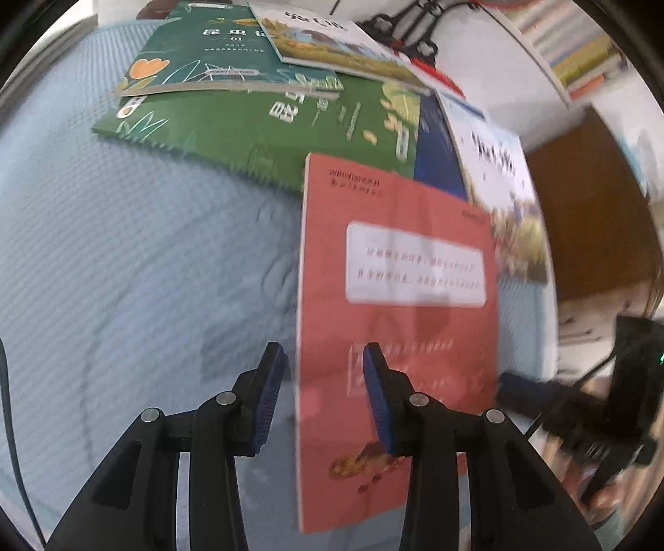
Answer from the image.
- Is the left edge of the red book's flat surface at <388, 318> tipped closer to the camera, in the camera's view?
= yes
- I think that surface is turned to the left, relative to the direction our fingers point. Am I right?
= no
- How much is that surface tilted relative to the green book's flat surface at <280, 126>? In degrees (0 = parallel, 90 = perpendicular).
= 0 degrees
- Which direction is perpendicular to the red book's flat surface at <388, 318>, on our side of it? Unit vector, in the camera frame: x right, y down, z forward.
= (0.37, -0.16, -0.91)
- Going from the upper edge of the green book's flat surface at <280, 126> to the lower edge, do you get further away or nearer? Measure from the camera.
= nearer
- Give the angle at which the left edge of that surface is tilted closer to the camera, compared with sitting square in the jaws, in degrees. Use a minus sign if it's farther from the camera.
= 19
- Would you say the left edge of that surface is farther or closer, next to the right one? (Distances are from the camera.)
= closer
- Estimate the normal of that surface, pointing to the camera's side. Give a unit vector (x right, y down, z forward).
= (0.37, -0.17, -0.91)
